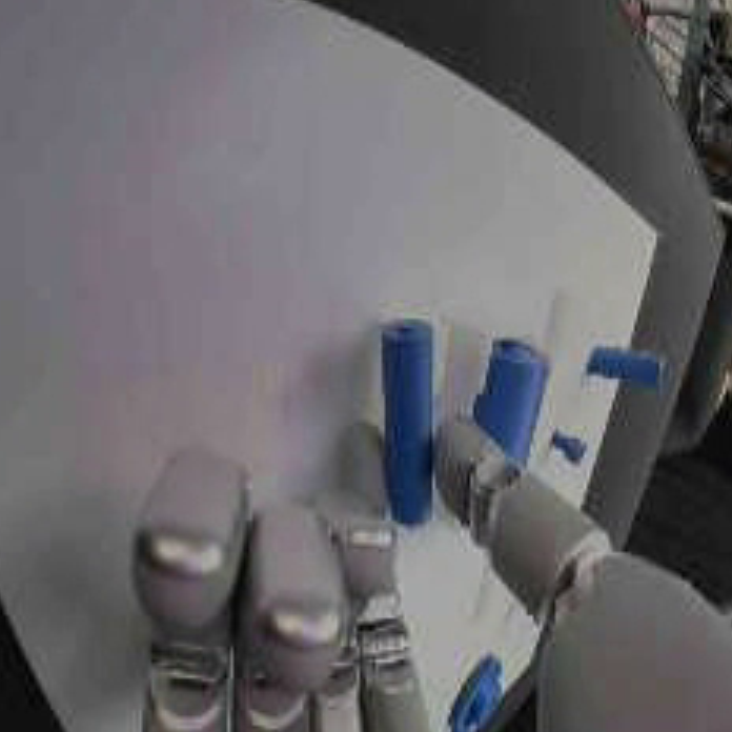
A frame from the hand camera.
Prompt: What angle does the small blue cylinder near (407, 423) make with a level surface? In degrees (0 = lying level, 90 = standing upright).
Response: 1 degree

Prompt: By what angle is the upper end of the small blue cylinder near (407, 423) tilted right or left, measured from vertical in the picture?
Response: Left by 1 degree

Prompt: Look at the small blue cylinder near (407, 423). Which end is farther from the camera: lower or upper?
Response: Lower

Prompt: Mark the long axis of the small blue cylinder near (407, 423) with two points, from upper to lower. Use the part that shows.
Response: (406, 320) and (409, 525)

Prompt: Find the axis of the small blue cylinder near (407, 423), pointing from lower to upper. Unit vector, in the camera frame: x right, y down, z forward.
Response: (-0.07, -0.91, -0.41)

